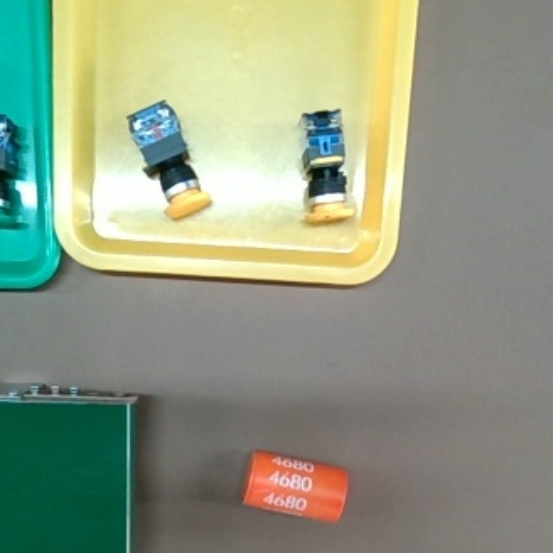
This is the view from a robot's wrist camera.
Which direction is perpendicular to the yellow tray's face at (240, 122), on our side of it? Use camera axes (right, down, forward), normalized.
x=0.05, y=0.00, z=-1.00
